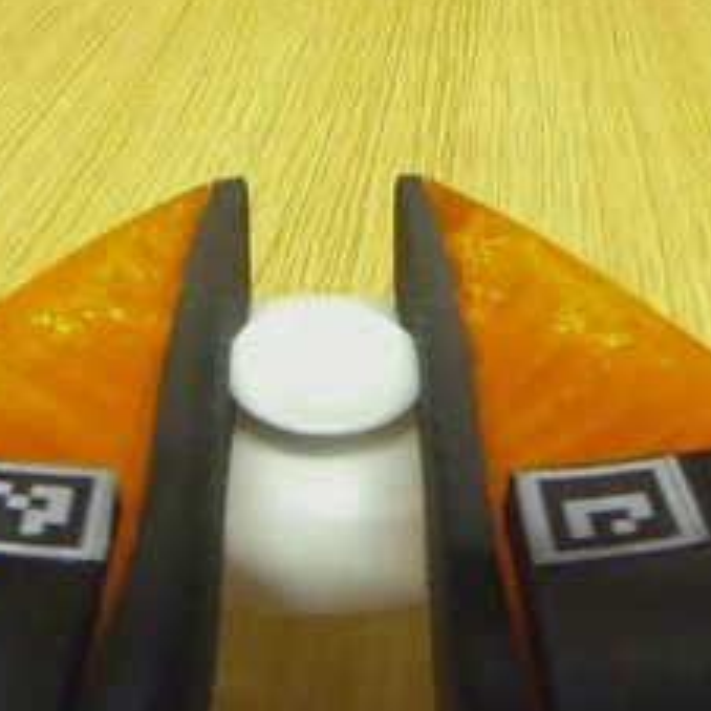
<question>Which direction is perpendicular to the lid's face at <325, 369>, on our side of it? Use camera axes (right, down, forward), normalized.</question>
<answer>(0.00, -0.61, -0.79)</answer>
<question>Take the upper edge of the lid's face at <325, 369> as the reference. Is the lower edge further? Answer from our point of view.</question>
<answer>No</answer>
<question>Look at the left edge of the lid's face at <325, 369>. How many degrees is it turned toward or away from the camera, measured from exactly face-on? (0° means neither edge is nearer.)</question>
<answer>Away by 1 degree</answer>
